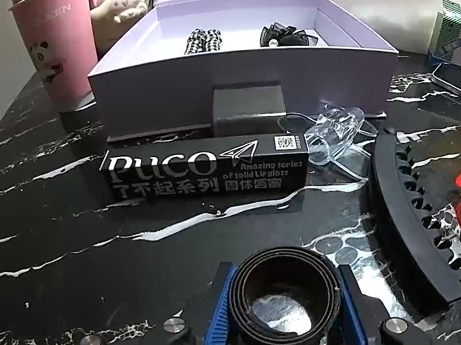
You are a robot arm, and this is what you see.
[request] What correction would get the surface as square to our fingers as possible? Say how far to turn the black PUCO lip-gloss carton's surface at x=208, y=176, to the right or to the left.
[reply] turn it left by 6 deg
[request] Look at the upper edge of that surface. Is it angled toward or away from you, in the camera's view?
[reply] toward
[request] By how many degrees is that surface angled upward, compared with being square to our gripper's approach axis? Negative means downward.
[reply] -30
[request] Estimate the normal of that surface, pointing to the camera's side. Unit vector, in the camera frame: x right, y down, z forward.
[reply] (-0.03, 0.64, -0.76)
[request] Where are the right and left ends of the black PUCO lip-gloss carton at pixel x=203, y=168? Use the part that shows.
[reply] x=308, y=164 and x=100, y=175
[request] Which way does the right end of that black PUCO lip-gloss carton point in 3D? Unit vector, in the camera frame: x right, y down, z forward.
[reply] (1.00, -0.04, -0.08)
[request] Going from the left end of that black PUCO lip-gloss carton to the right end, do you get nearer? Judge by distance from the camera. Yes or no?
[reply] yes
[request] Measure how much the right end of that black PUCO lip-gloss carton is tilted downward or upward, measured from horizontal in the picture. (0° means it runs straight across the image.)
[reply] up by 3 deg
